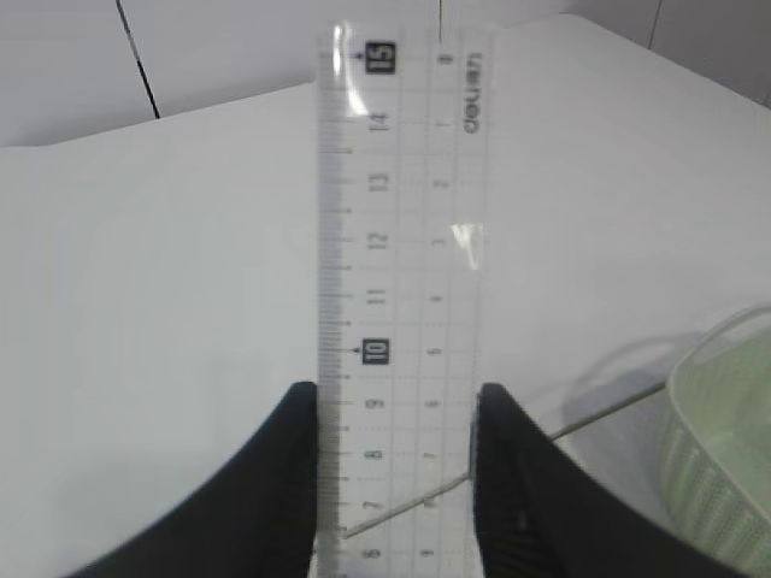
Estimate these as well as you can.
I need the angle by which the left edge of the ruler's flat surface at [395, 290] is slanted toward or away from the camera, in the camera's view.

4° toward the camera

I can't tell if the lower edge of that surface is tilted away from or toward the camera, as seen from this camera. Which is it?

away from the camera

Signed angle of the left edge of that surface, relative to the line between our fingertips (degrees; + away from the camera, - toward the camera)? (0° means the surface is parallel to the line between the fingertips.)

-3

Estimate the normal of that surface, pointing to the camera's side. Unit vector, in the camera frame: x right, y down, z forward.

x=0.05, y=0.21, z=-0.98

